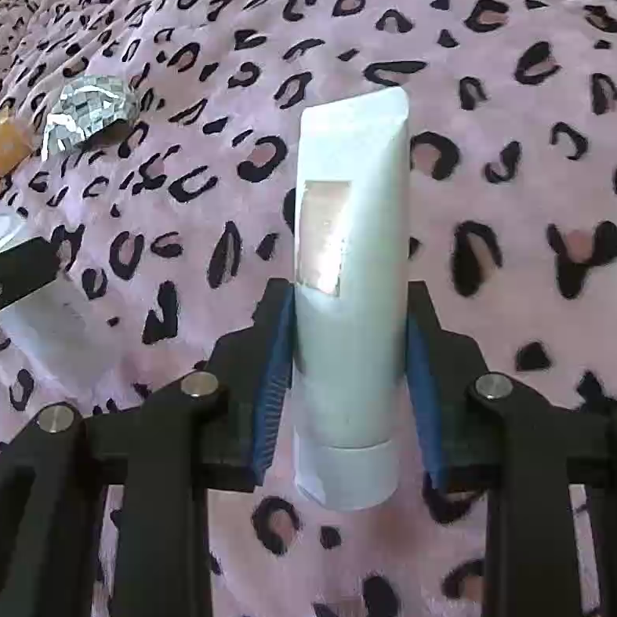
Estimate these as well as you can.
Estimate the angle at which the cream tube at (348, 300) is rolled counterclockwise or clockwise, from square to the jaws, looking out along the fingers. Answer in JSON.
{"direction": "CW", "degrees": 1}
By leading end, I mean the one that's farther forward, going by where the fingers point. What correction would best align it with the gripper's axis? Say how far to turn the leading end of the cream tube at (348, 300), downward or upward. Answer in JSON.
{"turn": "down", "degrees": 74}
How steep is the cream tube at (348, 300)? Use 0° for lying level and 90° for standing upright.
33 degrees
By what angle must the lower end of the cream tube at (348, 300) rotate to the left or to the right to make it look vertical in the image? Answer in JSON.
{"turn": "right", "degrees": 2}
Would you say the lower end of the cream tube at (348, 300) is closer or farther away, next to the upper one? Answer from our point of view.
Farther away
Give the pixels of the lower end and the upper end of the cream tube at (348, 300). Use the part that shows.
(342, 510) and (354, 87)
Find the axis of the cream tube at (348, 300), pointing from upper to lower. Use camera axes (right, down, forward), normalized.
[-0.01, 0.96, 0.29]
